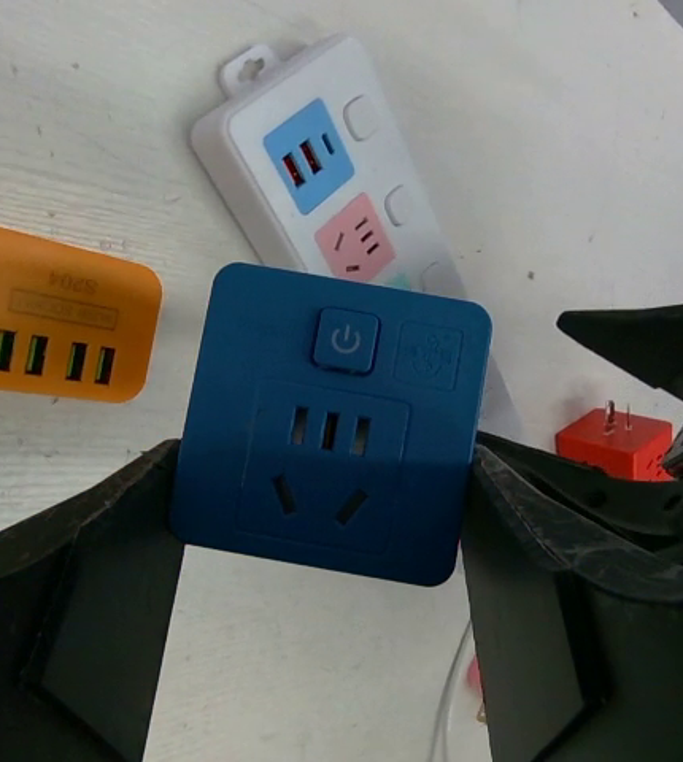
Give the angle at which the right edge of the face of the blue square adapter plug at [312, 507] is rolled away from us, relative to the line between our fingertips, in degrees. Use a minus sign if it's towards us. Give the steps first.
Normal (right, down, forward): x=0.00, y=-0.12, z=-0.99
Line between the fingertips: x=1.00, y=0.00, z=-0.02
Result: 1
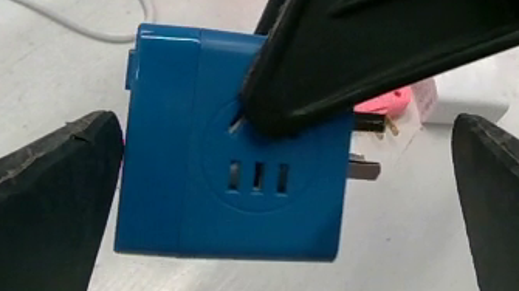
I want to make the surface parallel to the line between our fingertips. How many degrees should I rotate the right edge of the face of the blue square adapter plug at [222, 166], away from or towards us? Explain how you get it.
Normal (right, down, forward): x=0.08, y=0.12, z=-0.99
Line between the fingertips: x=1.00, y=0.01, z=-0.09
Result: Turn it 10 deg towards us
